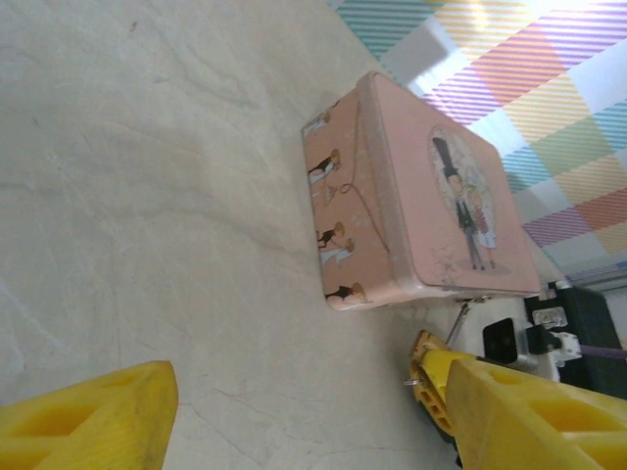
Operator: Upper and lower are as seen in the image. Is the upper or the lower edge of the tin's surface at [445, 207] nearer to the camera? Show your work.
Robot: Normal (right, down, forward): (0.66, -0.31, -0.68)
Result: The lower edge.
